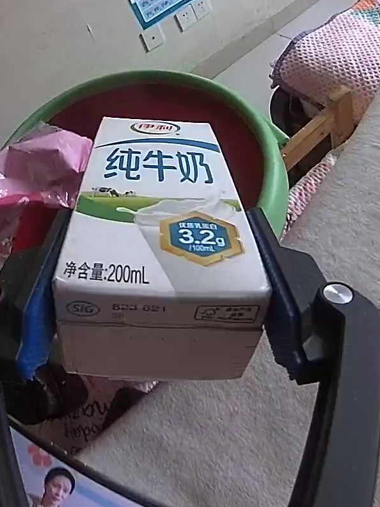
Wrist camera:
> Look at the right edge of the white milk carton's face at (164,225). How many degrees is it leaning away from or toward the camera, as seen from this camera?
Away by 4 degrees
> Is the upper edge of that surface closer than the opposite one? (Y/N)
N
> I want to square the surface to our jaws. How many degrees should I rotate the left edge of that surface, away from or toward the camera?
Turn it away from the camera by 2 degrees
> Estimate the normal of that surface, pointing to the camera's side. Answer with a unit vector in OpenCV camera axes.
x=0.08, y=-0.71, z=-0.70
